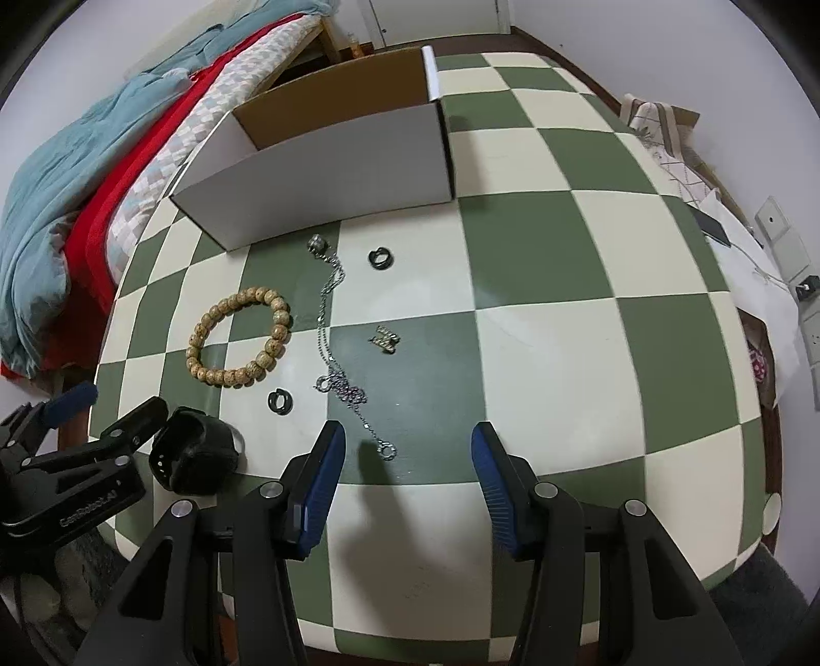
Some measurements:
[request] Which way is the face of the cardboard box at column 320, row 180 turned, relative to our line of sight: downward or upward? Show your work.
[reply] Normal (right, down, forward): x=0.01, y=0.92, z=-0.38
Result: Down
